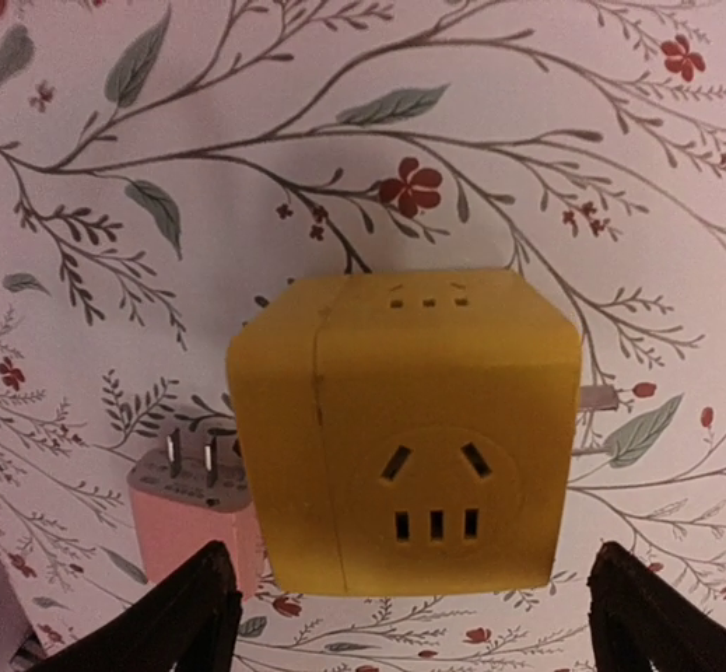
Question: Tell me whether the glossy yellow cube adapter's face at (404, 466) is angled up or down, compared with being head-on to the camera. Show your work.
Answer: Normal (right, down, forward): (-0.09, 0.30, -0.95)
Result: down

